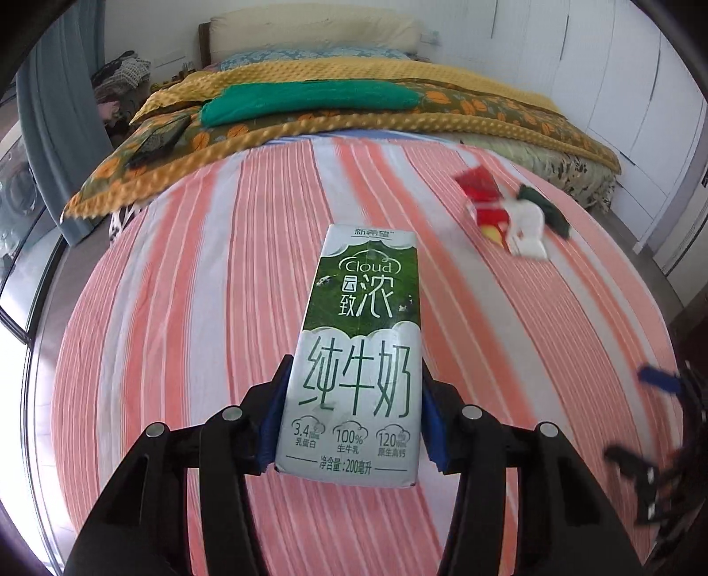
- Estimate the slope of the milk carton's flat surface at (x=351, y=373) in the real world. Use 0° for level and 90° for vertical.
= 3°
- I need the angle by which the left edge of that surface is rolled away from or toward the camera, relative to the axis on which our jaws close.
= away from the camera by 1°
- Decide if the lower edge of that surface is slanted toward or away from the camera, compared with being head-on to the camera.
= toward the camera
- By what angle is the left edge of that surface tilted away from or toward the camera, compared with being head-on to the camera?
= 0°
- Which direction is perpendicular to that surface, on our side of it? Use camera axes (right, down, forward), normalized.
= x=0.01, y=-0.58, z=-0.81
